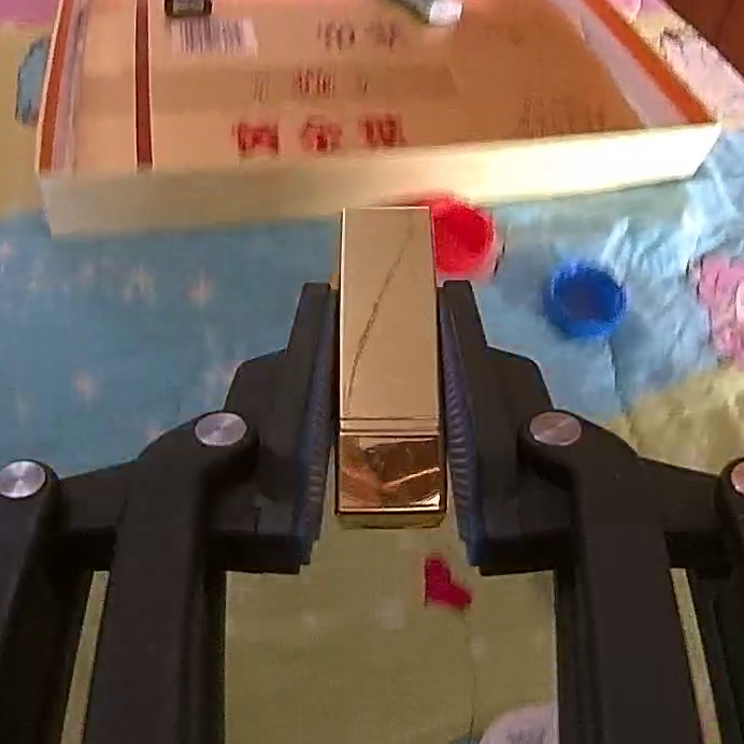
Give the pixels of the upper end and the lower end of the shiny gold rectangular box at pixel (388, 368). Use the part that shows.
(385, 206) and (390, 529)

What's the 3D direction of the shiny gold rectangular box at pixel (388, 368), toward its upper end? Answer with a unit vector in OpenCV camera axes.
x=0.00, y=-0.95, z=0.30

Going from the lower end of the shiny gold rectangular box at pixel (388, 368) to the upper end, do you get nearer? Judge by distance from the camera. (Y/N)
N

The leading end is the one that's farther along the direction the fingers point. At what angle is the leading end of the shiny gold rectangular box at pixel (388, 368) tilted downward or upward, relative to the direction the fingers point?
36 degrees upward

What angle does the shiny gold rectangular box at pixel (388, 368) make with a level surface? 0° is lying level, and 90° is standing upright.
9 degrees

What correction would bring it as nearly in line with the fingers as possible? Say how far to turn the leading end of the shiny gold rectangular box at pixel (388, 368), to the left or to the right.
turn it 1 degree to the right

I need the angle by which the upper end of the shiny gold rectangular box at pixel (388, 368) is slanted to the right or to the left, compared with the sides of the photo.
1 degree to the left

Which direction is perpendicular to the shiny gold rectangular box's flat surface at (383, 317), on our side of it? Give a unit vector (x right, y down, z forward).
x=-0.02, y=-0.36, z=-0.93

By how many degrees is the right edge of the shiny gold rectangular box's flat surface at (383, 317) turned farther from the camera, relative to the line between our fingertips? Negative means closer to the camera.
0

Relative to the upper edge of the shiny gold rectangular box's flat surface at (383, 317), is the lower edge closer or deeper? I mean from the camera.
closer

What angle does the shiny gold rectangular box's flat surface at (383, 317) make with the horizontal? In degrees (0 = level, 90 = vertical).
13 degrees

